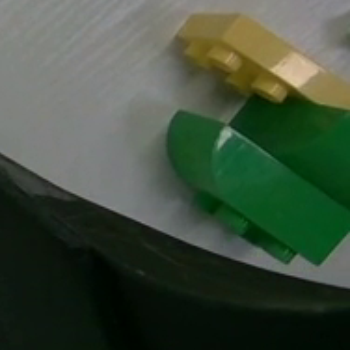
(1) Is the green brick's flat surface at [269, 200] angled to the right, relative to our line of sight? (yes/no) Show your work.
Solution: Normal (right, down, forward): x=0.32, y=0.24, z=-0.92
Result: yes
